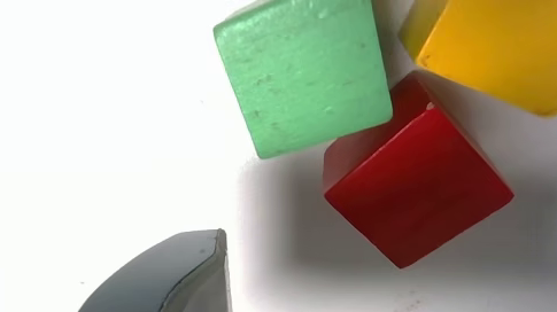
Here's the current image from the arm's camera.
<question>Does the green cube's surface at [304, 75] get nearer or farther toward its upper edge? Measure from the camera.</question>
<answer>nearer</answer>
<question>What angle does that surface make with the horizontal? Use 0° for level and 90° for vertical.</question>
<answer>2 deg</answer>
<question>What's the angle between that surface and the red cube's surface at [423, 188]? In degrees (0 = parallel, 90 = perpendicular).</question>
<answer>2 deg</answer>
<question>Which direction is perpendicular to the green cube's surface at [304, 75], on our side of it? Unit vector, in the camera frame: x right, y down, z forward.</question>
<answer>[-0.06, 0.40, -0.91]</answer>
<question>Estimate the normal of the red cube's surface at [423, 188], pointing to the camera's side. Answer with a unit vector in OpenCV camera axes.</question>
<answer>[-0.08, 0.37, -0.92]</answer>
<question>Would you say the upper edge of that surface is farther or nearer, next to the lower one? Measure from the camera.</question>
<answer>nearer</answer>
